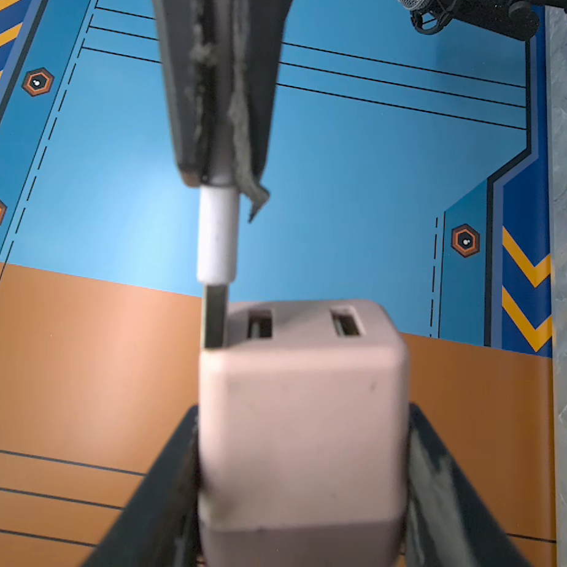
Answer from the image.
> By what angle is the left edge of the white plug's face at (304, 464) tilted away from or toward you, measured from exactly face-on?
toward by 5°
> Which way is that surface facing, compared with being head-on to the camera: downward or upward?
down
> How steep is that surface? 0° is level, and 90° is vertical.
87°
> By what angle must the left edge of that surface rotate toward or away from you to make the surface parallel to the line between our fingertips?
turn it away from me by 4°
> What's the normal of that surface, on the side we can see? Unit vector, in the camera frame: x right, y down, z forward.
(0.02, 0.26, -0.97)
